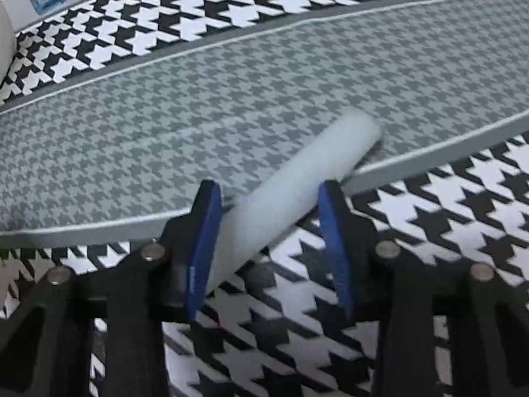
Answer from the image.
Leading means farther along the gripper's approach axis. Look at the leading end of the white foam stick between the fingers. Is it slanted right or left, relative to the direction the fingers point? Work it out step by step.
Ends: right (x=368, y=114); left (x=194, y=278)
Axis, left to right (right, down, forward): (0.73, -0.68, 0.12)
Fingers: (0.01, -0.52, 0.86)
Result: right
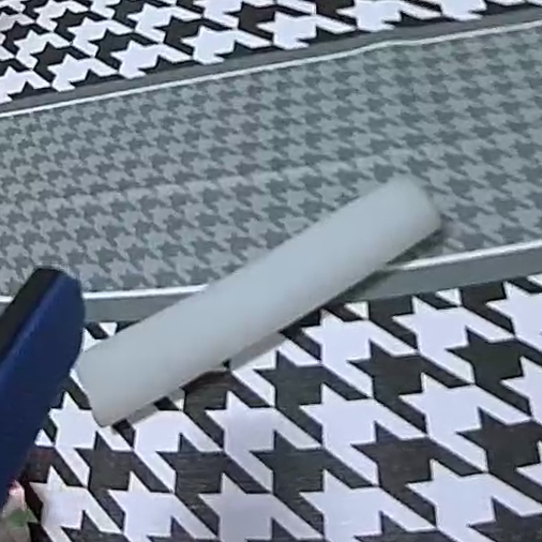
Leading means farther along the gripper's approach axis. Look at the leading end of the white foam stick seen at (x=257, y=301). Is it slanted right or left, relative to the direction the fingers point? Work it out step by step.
Ends: right (x=428, y=194); left (x=83, y=399)
Axis, left to right (right, down, forward): (0.85, -0.52, 0.07)
Fingers: (0.09, -0.51, 0.86)
Result: right
